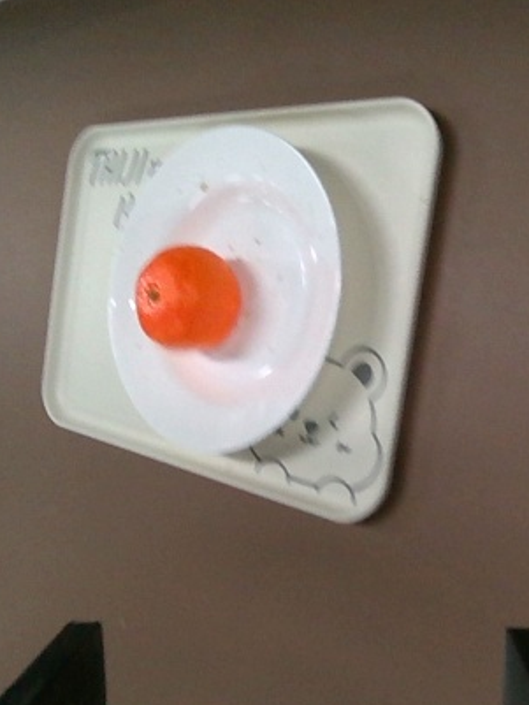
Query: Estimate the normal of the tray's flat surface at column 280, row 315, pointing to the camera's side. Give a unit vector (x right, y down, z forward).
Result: x=-0.66, y=-0.08, z=-0.75
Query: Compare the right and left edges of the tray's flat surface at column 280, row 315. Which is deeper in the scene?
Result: left
